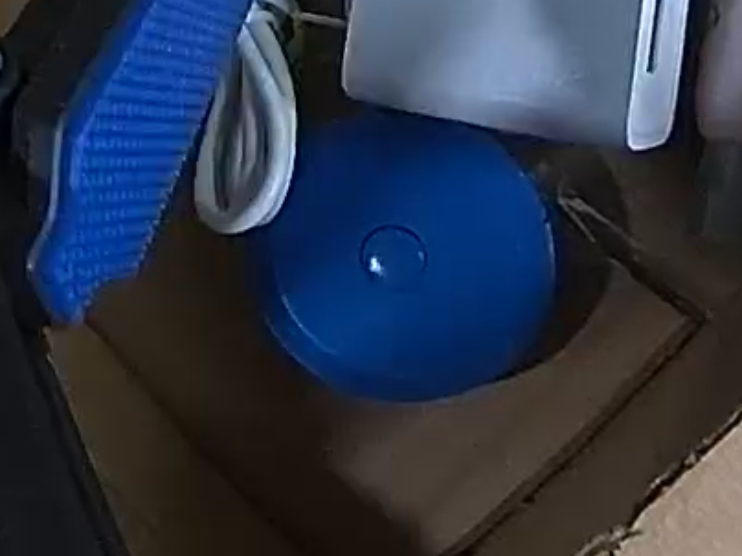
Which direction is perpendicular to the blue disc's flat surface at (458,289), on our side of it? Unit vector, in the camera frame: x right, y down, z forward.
x=-0.22, y=0.03, z=-0.97
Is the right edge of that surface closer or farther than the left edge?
Closer
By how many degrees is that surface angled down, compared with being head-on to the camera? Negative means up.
3
